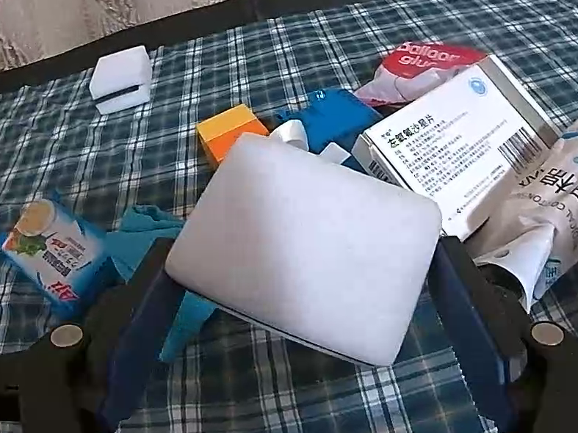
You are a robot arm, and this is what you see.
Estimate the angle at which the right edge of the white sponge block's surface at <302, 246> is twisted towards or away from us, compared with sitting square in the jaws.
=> 2° away from us
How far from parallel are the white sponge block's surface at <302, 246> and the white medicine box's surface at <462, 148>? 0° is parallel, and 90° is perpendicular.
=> 9°
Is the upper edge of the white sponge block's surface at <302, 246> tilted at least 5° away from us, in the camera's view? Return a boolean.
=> True
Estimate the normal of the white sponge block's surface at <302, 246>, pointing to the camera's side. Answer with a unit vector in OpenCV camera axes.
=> [0.00, -0.34, -0.94]
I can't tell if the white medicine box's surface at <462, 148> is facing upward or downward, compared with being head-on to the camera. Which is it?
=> Upward
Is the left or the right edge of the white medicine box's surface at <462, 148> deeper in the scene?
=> The right edge
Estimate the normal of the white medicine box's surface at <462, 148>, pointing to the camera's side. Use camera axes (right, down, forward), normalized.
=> [0.17, -0.32, -0.93]
